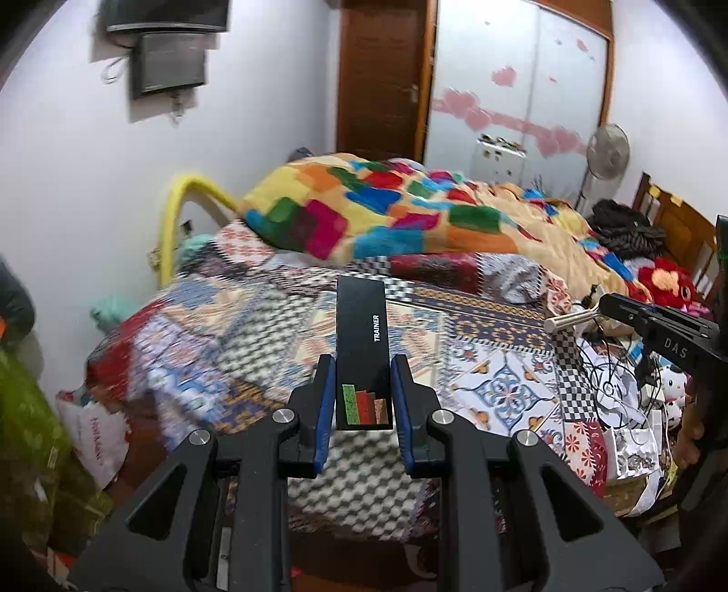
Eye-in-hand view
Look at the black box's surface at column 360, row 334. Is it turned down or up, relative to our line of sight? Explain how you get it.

Normal (right, down, forward): x=0.05, y=-0.56, z=-0.82
Result: Up

